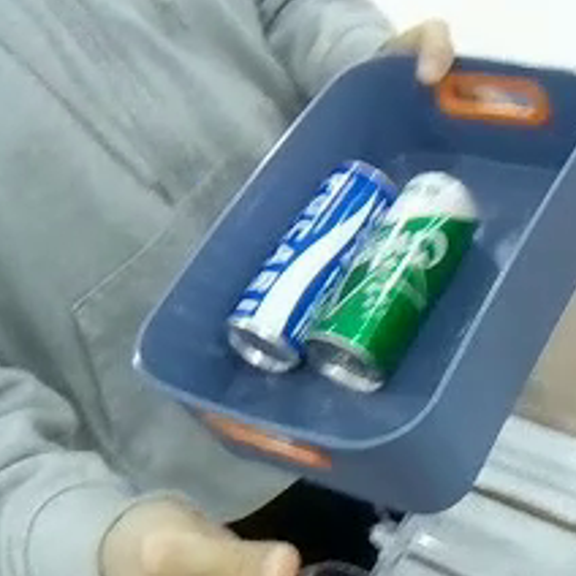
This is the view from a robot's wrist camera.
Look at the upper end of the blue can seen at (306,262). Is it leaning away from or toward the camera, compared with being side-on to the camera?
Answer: away
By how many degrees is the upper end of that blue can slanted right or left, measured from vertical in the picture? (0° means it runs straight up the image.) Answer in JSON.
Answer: {"direction": "right", "degrees": 35}
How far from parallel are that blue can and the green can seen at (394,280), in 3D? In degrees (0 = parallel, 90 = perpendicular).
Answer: 4°
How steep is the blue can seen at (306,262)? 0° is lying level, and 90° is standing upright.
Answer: 4°
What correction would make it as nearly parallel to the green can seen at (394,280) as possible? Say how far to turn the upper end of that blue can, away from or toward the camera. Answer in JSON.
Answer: {"turn": "away", "degrees": 3}
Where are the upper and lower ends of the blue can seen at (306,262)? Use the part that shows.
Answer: (374,167) and (241,359)
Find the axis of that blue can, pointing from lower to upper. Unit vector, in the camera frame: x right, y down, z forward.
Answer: (0.54, -0.79, 0.30)
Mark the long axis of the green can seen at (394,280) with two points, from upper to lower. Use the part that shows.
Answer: (462,183) and (328,378)
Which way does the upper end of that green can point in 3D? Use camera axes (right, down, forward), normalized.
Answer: (0.54, -0.76, 0.35)
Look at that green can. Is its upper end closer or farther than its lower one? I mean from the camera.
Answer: farther
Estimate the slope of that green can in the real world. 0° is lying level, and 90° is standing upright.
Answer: 1°
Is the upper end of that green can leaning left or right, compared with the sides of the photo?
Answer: right
